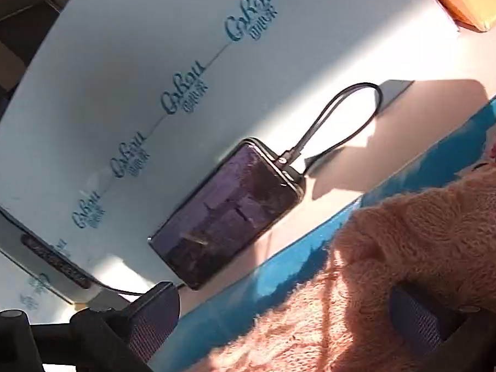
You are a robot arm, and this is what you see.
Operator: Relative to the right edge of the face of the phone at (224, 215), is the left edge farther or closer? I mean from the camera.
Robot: farther
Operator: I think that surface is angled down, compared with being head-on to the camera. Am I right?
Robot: yes
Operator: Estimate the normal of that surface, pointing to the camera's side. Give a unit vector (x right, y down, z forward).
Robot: x=-0.29, y=0.28, z=-0.92
